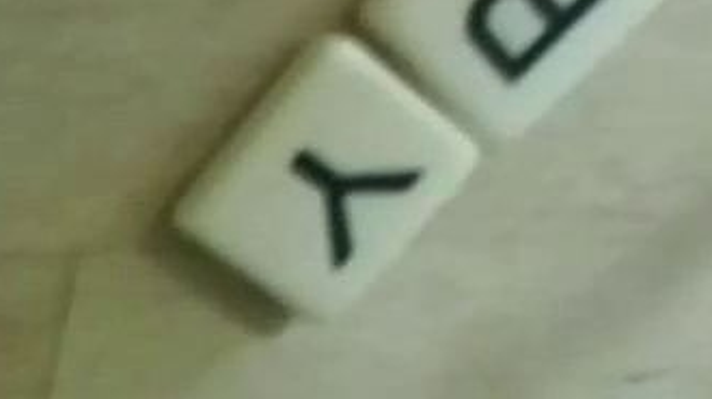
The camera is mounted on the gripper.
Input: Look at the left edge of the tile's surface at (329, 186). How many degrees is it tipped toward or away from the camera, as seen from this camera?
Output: Toward by 30 degrees
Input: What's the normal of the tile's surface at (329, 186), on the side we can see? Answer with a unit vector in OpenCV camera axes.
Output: [0.49, 0.24, -0.84]
